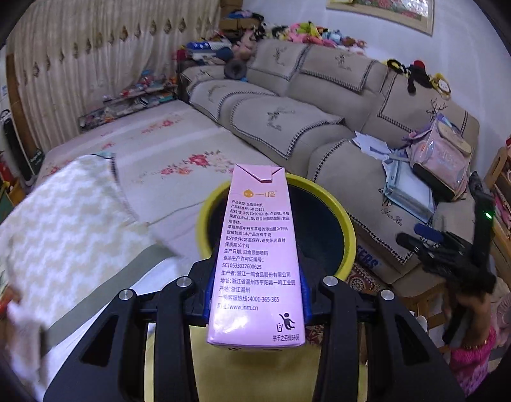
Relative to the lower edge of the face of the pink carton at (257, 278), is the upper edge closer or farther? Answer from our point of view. farther
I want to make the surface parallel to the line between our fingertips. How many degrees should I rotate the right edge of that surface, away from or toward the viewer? turn it toward the viewer by 1 degree
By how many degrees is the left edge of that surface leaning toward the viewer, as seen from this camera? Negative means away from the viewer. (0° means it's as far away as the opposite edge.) 3
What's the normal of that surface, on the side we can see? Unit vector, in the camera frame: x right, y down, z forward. (0.04, -0.72, -0.70)
